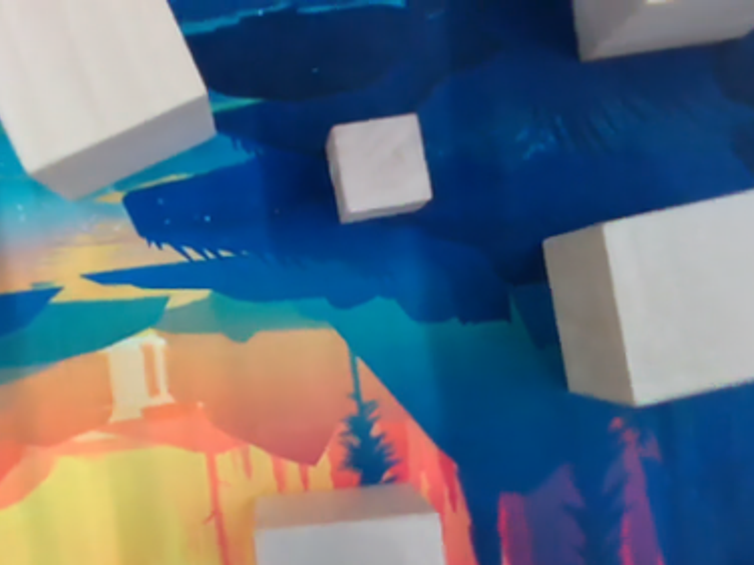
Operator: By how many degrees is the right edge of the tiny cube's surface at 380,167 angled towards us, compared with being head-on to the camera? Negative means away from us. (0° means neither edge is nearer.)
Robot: -8
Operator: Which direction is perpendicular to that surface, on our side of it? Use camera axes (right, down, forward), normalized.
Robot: [0.13, -0.03, -0.99]
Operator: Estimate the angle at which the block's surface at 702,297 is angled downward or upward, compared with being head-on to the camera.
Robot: 0 deg
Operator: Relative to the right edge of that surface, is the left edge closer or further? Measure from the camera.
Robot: closer
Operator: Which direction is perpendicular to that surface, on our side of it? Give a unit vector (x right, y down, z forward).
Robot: [0.11, -0.03, -0.99]
